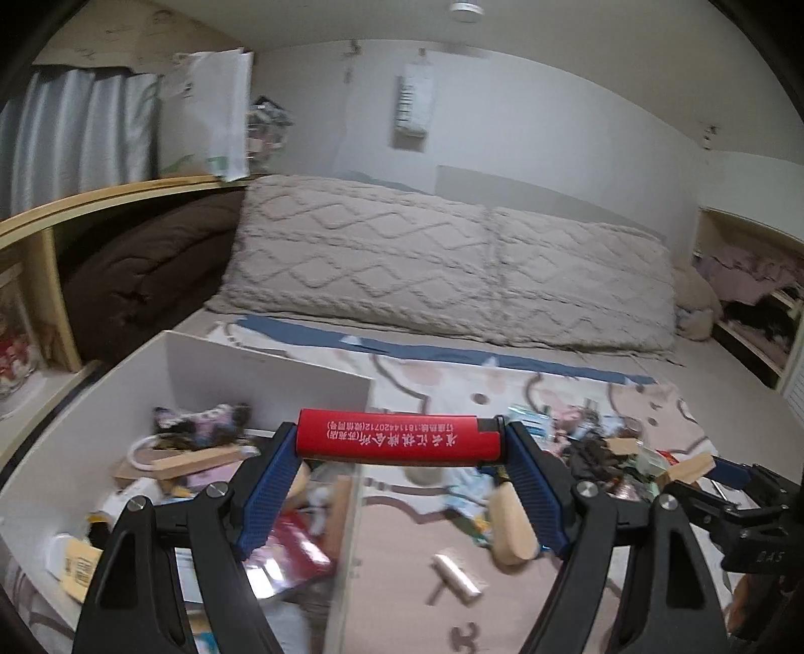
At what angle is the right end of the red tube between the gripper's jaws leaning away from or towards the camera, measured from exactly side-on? 0°
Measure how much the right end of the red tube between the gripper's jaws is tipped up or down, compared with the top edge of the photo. down by 3°
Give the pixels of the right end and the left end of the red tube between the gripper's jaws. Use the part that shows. (501, 441) and (297, 431)
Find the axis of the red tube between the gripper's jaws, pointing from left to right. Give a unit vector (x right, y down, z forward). (1.00, 0.05, -0.01)
